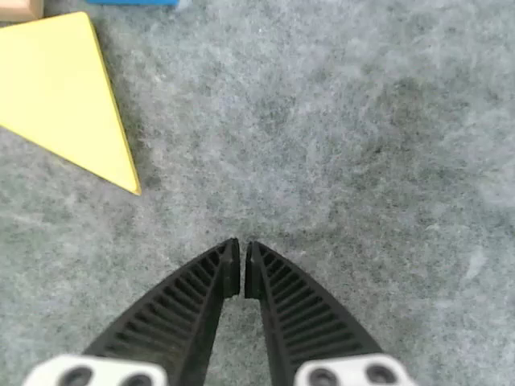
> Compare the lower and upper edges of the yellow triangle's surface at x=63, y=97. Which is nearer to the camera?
Lower.
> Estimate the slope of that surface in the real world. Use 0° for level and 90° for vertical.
2 degrees.
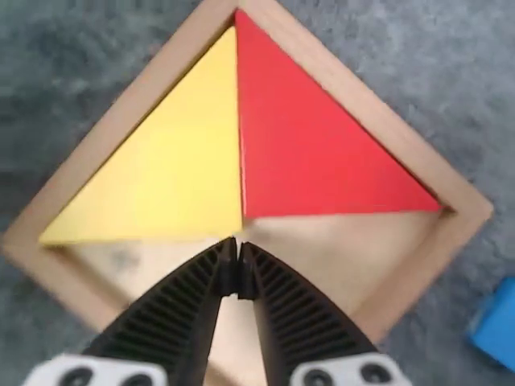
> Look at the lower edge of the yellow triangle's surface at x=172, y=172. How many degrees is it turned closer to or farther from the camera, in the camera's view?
0 degrees.
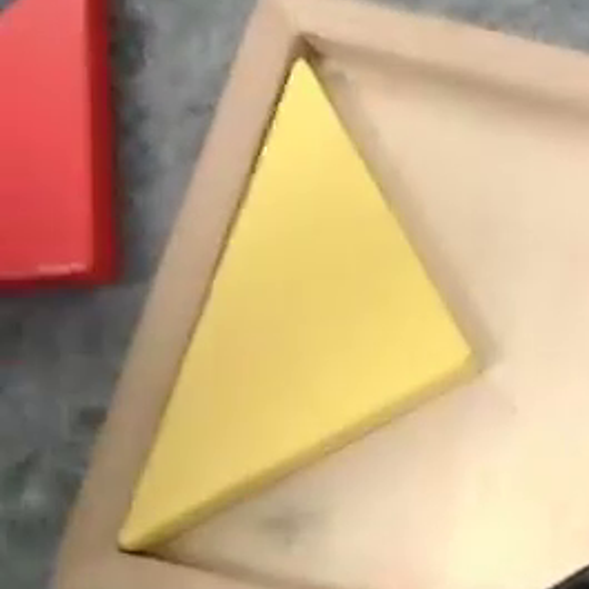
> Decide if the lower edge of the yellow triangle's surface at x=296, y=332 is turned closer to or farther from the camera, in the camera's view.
Closer.
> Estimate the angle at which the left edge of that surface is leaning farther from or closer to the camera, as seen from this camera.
21 degrees farther.
